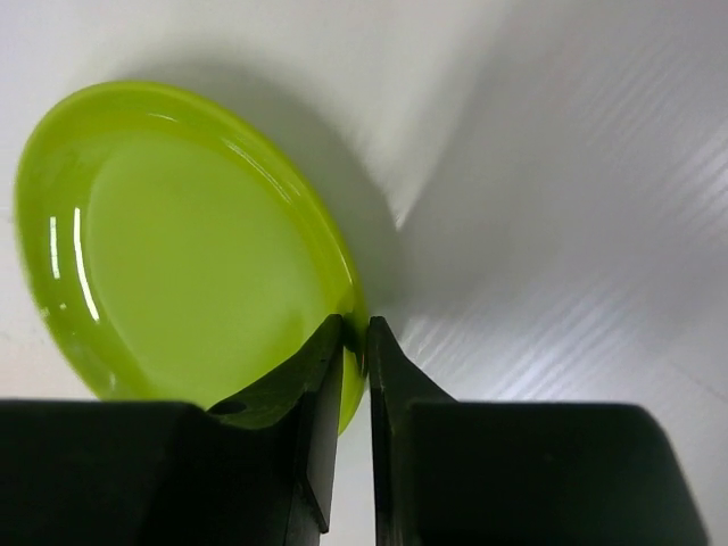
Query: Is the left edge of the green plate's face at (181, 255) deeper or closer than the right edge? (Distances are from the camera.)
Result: Deeper.
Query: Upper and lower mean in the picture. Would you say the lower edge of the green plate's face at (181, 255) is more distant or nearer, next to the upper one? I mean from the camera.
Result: More distant.
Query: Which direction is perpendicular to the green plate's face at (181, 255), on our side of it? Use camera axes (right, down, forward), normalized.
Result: (-0.34, 0.36, -0.87)
